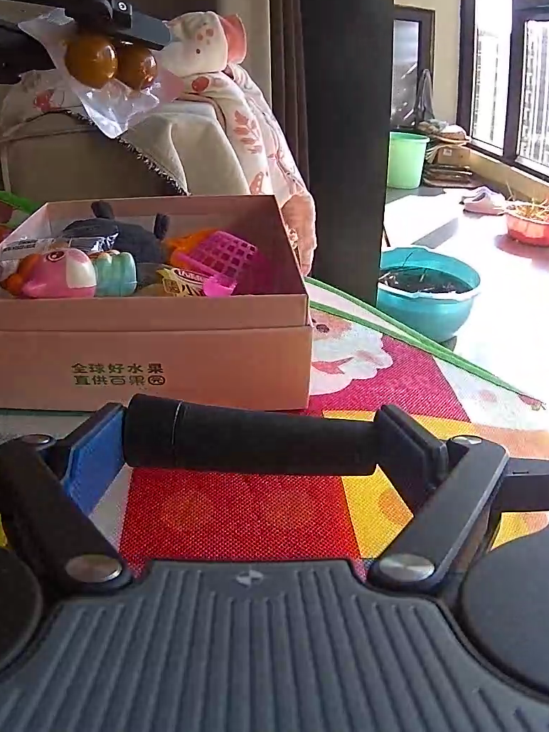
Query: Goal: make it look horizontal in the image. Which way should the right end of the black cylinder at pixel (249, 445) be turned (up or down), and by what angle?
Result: Turn it 4° up
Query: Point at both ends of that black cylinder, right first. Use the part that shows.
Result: (377, 450) and (122, 434)
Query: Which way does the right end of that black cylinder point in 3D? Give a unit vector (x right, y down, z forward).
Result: (1.00, 0.06, 0.03)
